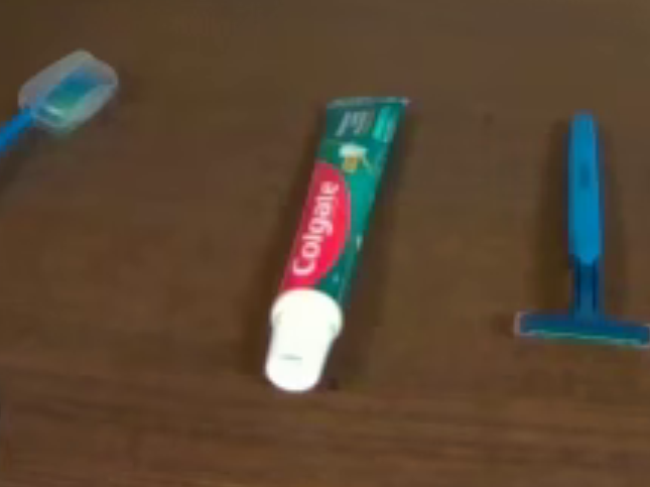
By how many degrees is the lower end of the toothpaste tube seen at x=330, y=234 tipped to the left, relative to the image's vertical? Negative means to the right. 16
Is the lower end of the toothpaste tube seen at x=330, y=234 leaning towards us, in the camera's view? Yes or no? yes
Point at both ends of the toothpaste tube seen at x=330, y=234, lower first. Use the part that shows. x=285, y=389 and x=371, y=91
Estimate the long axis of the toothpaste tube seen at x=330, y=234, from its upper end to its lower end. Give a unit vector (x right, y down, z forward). (-0.19, 0.66, -0.73)
